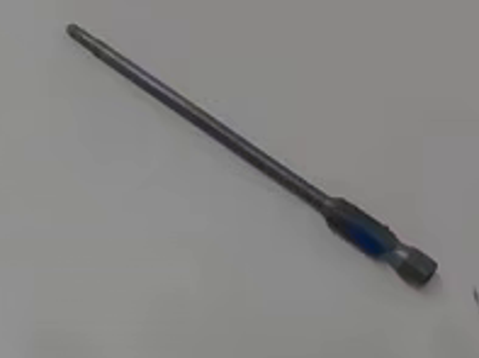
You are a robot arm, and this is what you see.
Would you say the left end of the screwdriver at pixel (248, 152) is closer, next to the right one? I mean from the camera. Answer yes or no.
No
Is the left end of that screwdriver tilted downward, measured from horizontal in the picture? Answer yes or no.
No
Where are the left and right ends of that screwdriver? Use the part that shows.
(67, 27) and (432, 278)
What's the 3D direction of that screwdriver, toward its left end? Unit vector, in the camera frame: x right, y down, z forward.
[-0.80, -0.56, 0.21]
